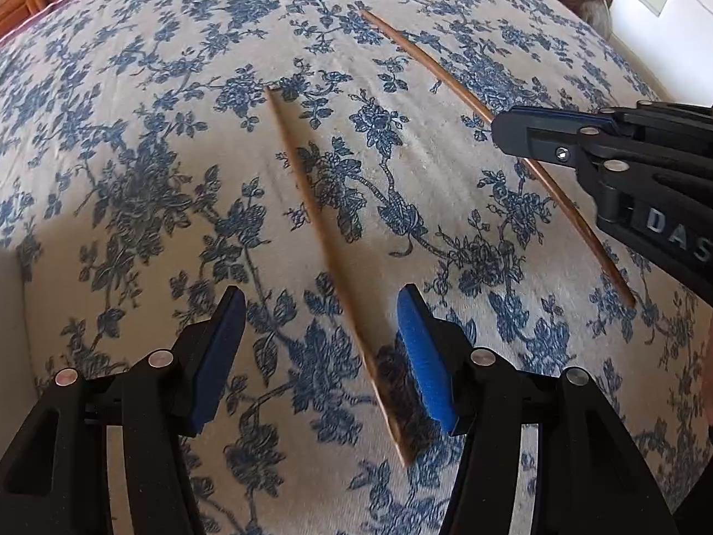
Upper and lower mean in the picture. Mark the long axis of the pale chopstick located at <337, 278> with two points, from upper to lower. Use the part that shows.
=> <268, 86> and <409, 465>
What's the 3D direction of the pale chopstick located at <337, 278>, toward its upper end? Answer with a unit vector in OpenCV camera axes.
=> [-0.36, -0.89, 0.28]
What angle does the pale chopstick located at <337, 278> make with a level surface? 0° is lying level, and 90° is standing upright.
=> 0 degrees
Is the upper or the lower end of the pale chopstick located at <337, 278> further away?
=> upper
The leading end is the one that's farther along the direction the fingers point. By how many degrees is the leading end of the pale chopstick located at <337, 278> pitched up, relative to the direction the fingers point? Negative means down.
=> 45
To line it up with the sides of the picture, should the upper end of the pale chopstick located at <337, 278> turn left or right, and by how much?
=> turn it right by 20 degrees
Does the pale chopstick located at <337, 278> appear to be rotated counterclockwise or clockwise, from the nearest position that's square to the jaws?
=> counterclockwise
